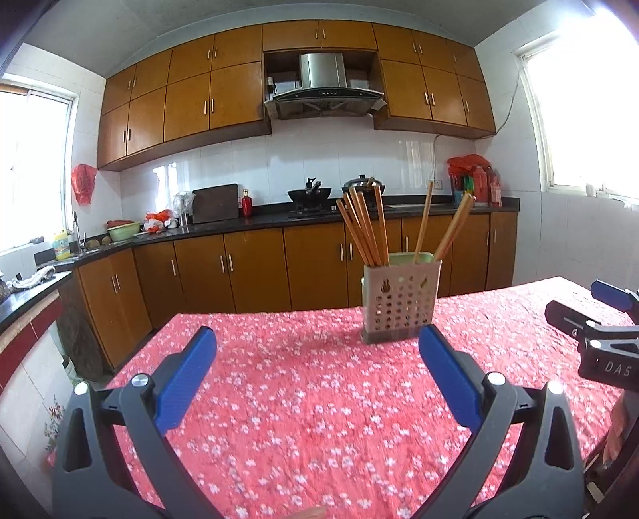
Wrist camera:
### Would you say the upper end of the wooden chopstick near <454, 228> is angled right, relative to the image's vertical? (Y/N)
Y

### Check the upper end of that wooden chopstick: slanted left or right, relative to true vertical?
right

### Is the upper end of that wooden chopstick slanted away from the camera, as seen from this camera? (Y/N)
N

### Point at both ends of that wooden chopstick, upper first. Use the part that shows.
<471, 194> and <435, 261>

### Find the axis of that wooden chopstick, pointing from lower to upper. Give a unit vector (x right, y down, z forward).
x=0.28, y=-0.80, z=-0.53

